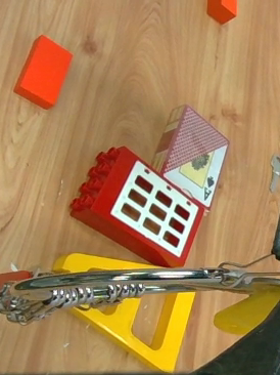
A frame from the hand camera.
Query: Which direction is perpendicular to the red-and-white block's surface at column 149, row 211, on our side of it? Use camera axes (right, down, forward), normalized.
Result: x=0.55, y=-0.20, z=-0.81
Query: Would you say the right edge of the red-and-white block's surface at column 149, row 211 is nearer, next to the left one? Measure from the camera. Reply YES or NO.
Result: NO
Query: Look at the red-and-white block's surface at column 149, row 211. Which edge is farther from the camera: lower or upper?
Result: the upper edge
